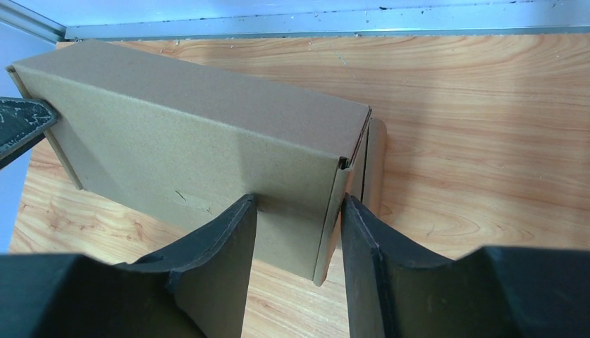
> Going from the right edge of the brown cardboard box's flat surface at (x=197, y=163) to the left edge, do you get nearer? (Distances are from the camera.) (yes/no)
No.
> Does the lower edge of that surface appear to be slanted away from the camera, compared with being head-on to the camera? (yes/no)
Yes.
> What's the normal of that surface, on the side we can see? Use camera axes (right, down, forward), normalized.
(-0.36, 0.56, -0.75)
